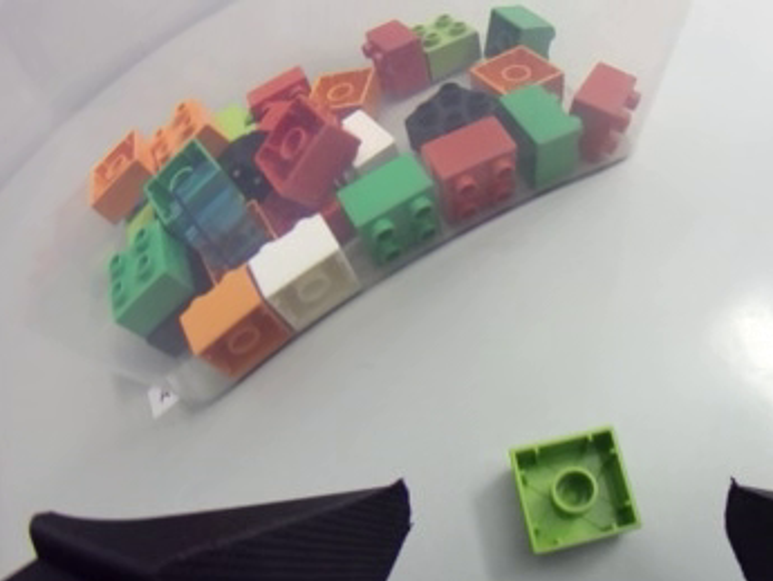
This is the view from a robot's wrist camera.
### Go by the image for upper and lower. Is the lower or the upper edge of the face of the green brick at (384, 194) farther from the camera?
The lower edge.

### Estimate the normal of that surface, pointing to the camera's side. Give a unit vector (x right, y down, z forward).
x=0.46, y=0.73, z=-0.50

